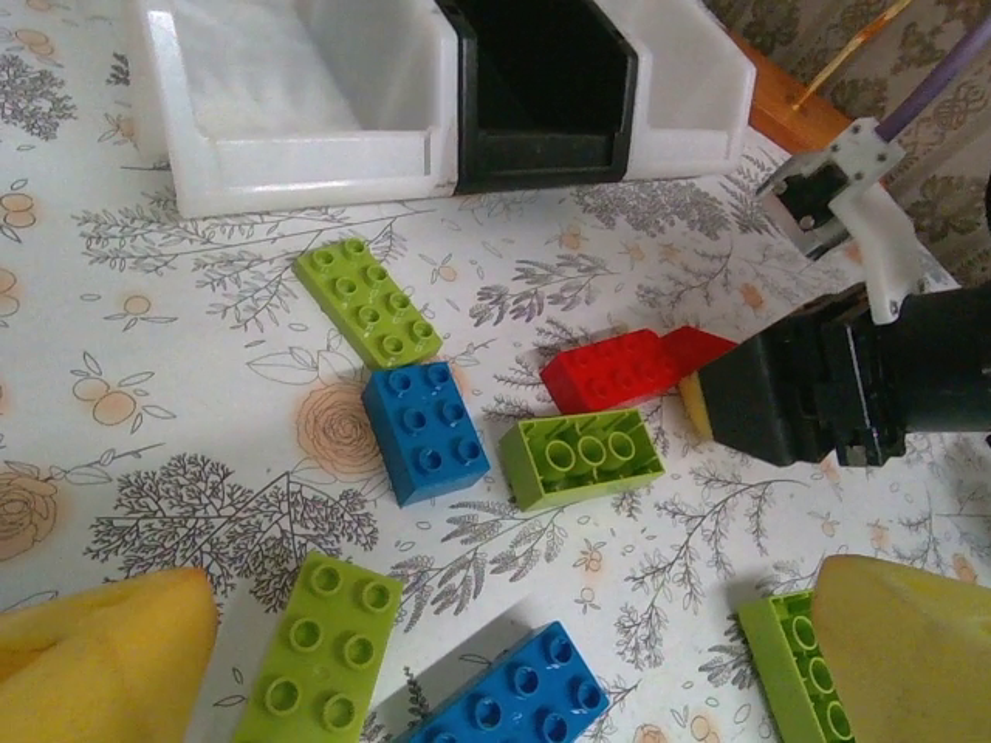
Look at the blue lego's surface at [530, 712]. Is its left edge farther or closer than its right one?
closer
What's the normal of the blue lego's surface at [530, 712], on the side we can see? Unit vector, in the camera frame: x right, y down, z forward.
[0.42, -0.50, -0.76]
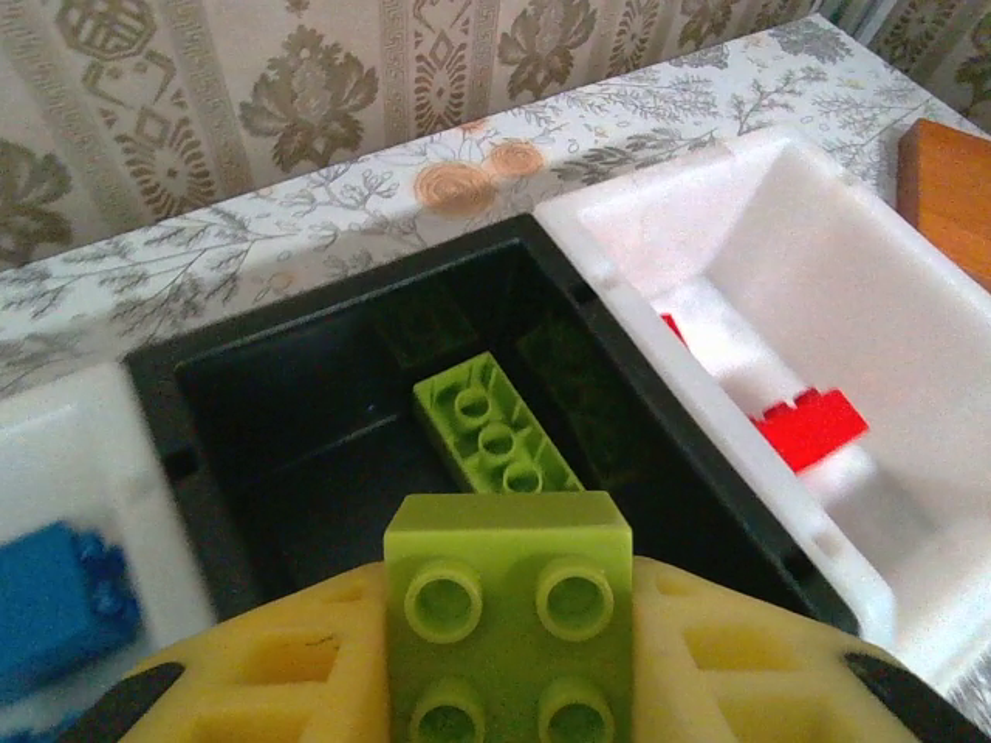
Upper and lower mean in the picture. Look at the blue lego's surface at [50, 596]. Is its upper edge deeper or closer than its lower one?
deeper
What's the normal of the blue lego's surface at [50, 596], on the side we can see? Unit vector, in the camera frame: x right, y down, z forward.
[0.14, -0.50, -0.85]
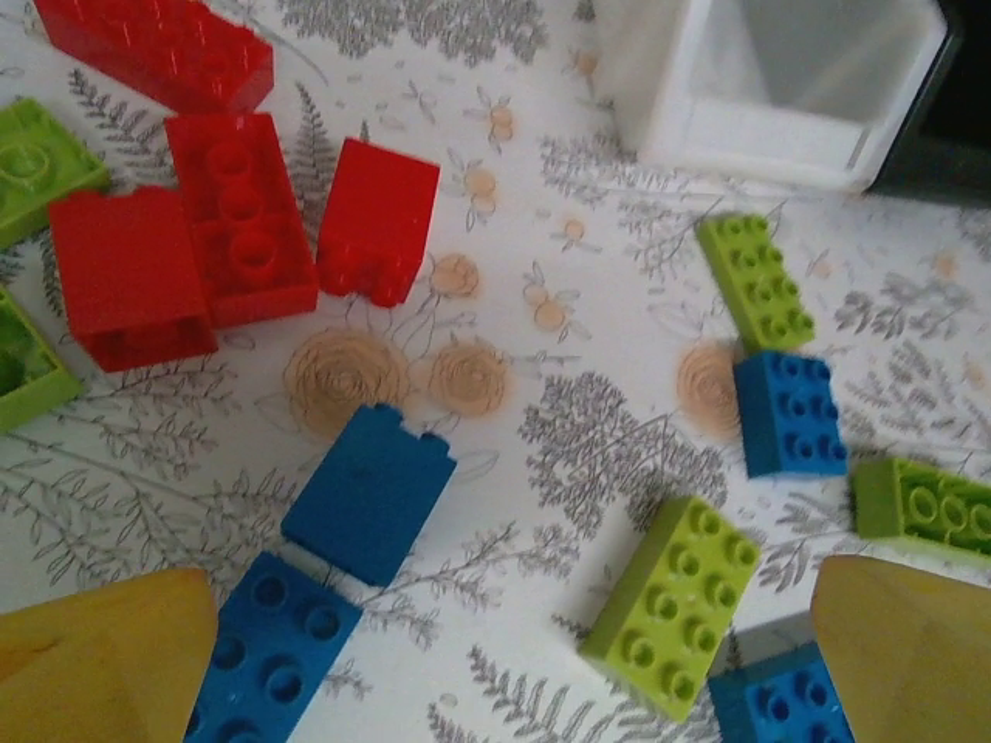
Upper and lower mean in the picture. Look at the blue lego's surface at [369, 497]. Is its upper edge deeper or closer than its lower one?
deeper
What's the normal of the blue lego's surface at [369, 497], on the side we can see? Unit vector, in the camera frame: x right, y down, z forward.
[0.30, -0.33, -0.89]
